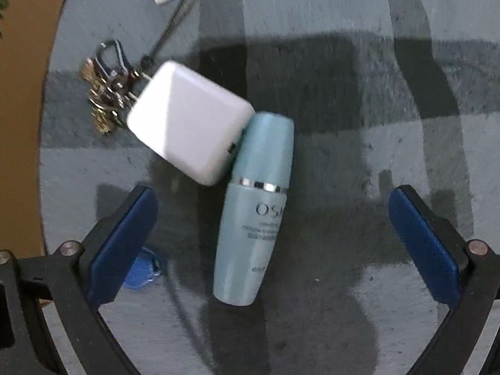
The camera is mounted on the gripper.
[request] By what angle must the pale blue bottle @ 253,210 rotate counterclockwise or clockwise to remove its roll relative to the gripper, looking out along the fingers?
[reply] turn it counterclockwise by 12 degrees
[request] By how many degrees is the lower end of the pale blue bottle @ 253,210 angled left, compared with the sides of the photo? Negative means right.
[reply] 11
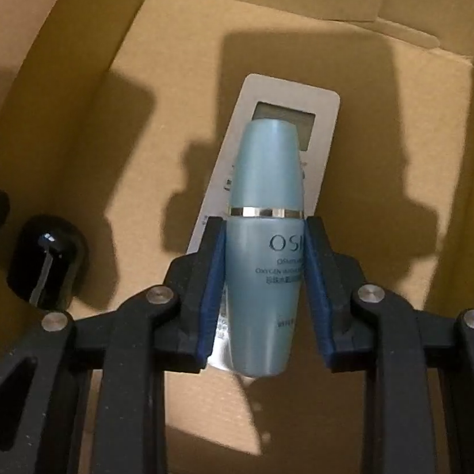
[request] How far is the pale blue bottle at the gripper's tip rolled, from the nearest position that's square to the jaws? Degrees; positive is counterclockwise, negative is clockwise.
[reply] -4
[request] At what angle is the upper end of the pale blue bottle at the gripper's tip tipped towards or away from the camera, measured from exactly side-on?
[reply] towards by 5 degrees
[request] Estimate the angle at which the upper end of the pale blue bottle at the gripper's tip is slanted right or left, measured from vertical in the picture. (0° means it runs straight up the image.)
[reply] right by 3 degrees
